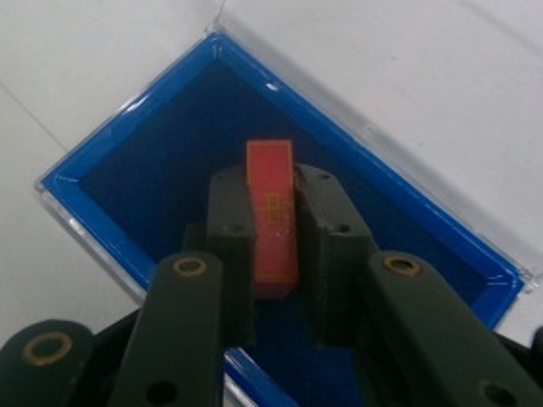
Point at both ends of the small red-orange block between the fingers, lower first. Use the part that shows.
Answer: x=280, y=297 and x=267, y=139
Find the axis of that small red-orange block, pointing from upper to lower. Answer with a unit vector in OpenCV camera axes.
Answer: x=0.07, y=0.94, z=-0.32
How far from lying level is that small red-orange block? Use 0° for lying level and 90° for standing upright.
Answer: 4°.
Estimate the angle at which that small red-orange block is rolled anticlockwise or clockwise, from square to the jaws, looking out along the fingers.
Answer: 3° anticlockwise.
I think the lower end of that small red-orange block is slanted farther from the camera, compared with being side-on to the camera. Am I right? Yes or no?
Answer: No.
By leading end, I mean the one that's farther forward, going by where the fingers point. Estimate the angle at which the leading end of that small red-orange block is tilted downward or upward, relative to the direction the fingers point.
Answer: 49° up.
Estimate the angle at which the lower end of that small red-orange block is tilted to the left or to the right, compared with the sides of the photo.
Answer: 4° right.
